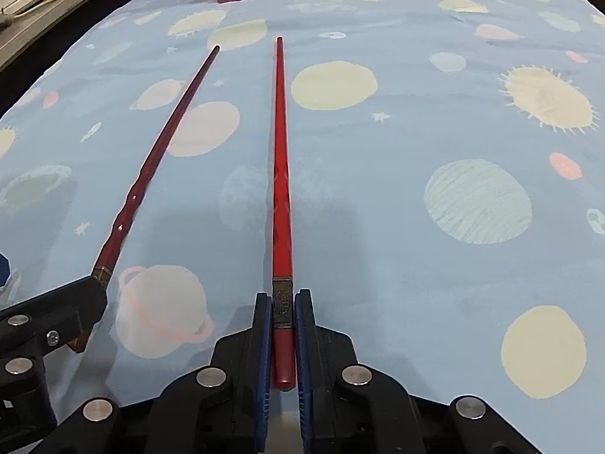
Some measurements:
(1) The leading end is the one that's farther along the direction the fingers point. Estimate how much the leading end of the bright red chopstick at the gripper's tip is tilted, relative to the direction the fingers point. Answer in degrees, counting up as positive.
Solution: 35
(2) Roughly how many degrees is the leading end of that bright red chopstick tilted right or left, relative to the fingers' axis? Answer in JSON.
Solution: {"direction": "left", "degrees": 2}
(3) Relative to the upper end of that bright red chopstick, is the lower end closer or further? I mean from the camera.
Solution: Closer.
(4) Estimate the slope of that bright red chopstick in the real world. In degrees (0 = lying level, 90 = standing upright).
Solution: 2 degrees.
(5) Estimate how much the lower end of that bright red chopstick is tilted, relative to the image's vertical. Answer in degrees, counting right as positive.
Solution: 1
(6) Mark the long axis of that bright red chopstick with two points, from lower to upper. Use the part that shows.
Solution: <285, 390> and <278, 37>
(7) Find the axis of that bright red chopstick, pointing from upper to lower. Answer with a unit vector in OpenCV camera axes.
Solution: x=0.05, y=0.79, z=-0.61
